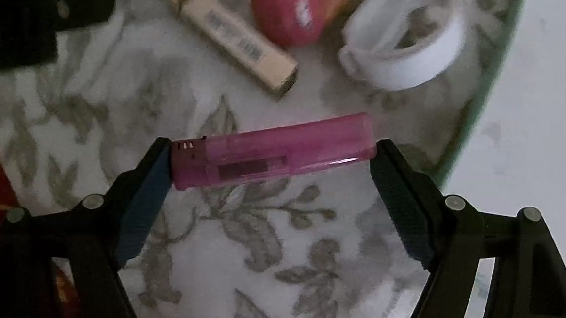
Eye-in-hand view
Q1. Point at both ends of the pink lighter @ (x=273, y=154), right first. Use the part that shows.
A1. (x=374, y=131) and (x=170, y=169)

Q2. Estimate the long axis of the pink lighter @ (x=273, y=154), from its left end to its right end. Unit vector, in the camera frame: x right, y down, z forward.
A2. x=0.98, y=-0.19, z=0.11

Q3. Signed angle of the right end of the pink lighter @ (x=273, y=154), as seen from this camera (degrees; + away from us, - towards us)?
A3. 5

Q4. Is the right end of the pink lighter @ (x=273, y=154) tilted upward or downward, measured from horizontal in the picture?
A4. upward

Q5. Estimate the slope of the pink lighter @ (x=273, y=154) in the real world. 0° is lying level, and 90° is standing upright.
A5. 8 degrees

